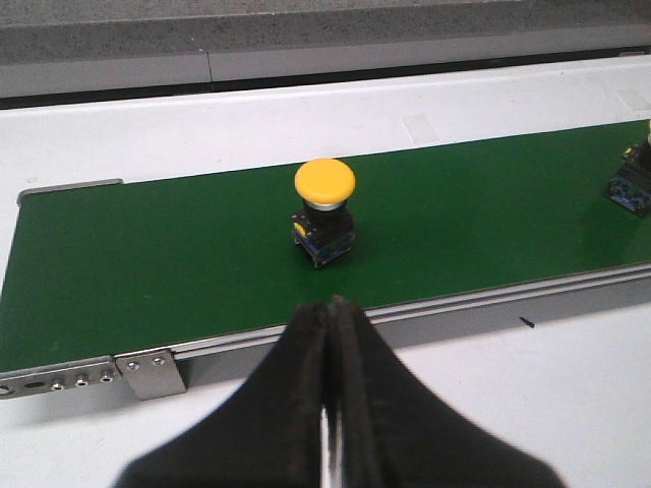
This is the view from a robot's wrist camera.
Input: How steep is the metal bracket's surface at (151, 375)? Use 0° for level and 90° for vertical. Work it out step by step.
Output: Normal (right, down, forward): x=0.19, y=0.78, z=-0.60
Up: x=0.04, y=-0.59, z=-0.81
Result: 88°
